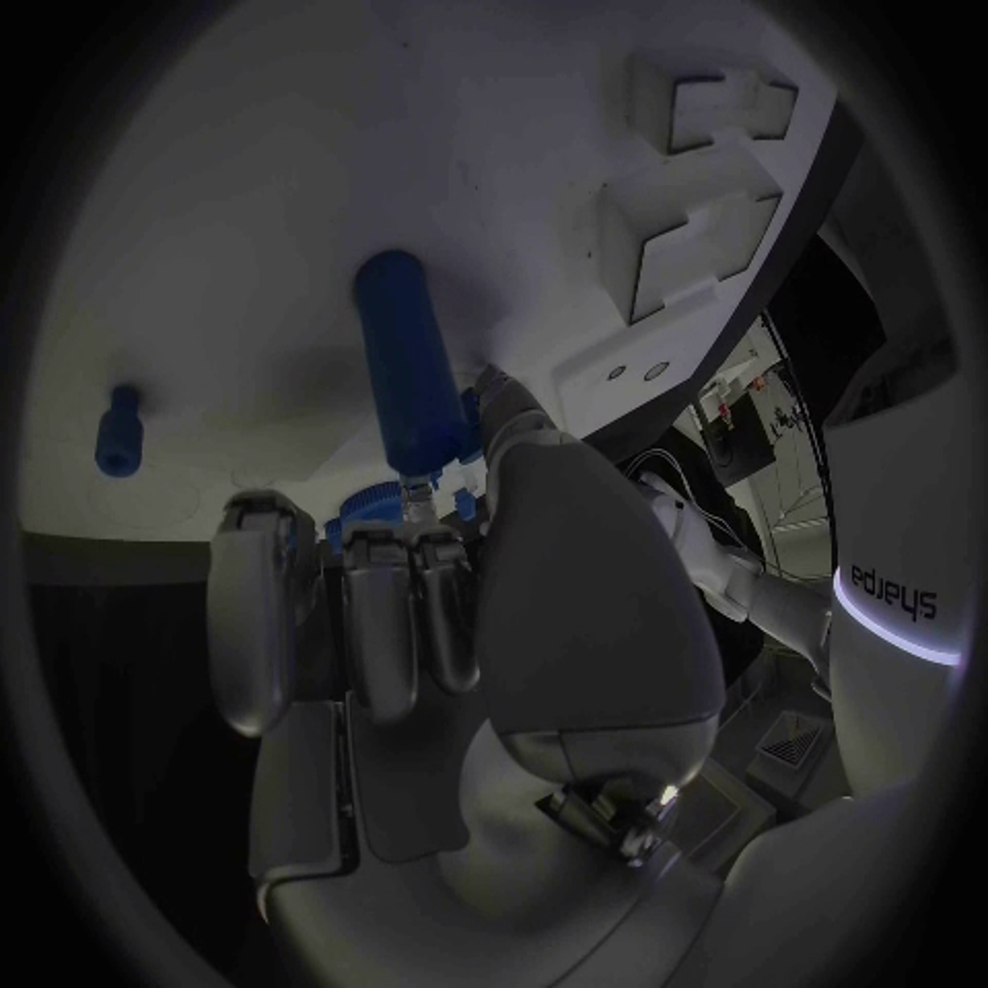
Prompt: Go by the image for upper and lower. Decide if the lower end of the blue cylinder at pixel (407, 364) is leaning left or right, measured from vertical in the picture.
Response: right

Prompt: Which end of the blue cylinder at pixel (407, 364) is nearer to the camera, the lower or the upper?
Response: lower

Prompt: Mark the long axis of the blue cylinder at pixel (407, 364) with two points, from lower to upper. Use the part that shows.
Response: (436, 471) and (381, 253)

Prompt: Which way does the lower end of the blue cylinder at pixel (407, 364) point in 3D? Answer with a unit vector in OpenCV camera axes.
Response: (0.36, 0.92, -0.13)

